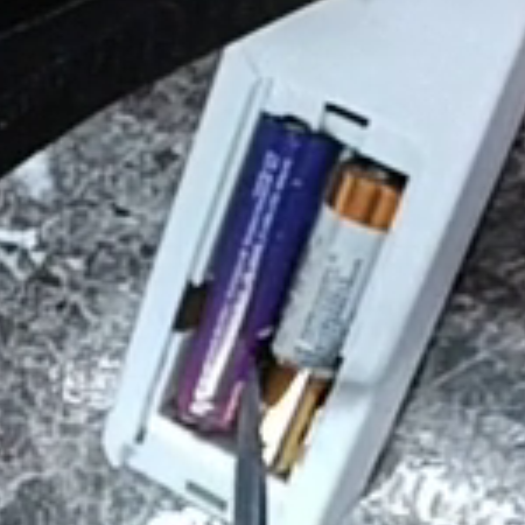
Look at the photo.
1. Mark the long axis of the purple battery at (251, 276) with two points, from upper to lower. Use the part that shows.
(309, 125) and (193, 428)
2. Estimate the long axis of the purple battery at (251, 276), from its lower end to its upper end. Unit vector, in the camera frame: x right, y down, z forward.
[0.34, -0.90, -0.27]
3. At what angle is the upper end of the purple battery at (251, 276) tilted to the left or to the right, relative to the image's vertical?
21° right
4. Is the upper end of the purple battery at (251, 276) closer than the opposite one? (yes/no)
yes
